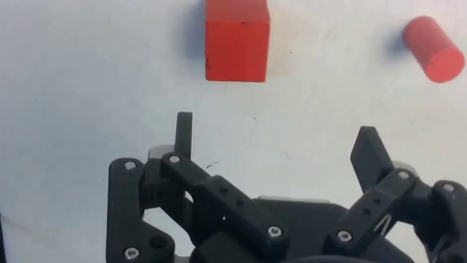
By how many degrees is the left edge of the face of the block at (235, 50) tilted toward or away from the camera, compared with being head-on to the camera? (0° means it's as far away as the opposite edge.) Toward by 1°.
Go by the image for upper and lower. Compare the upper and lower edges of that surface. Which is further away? Lower.
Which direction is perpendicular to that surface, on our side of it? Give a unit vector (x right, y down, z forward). [0.02, 0.55, -0.83]
